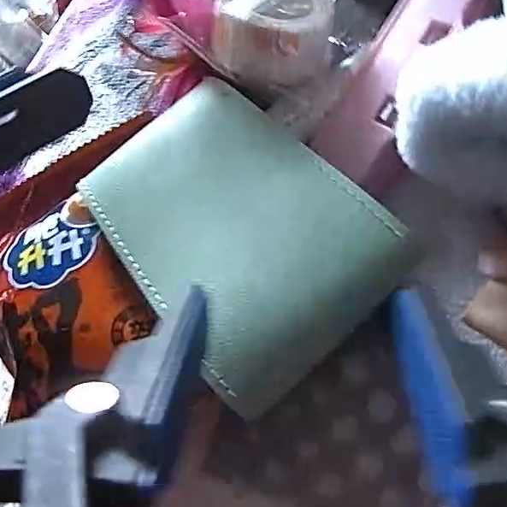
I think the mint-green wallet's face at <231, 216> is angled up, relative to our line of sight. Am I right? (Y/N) Y
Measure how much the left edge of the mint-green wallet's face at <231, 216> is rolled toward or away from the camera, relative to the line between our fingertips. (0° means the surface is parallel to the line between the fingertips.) Away by 15°.
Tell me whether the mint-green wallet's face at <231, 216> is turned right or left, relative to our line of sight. Left.
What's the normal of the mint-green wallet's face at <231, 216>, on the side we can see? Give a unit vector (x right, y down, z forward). x=-0.33, y=-0.42, z=-0.84
